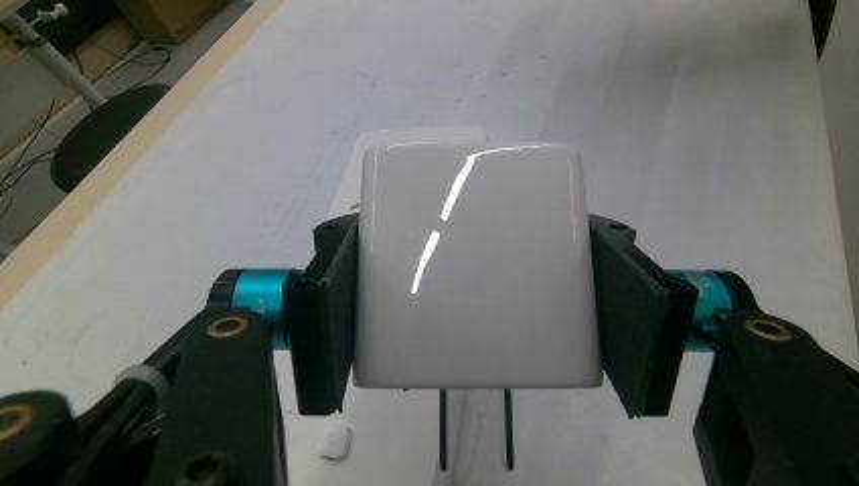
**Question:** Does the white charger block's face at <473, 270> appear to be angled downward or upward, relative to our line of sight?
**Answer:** up

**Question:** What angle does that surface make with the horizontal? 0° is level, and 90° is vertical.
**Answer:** 25°

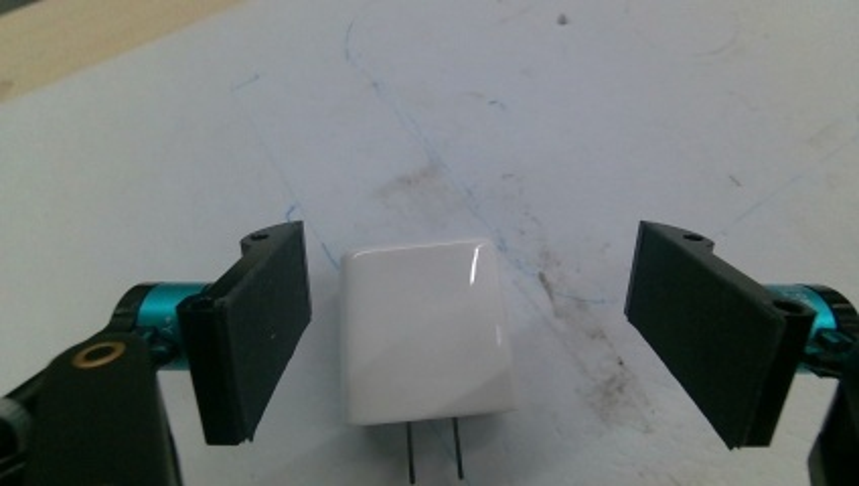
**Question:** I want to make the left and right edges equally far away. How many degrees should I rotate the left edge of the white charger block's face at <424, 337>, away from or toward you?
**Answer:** turn it toward me by 3°

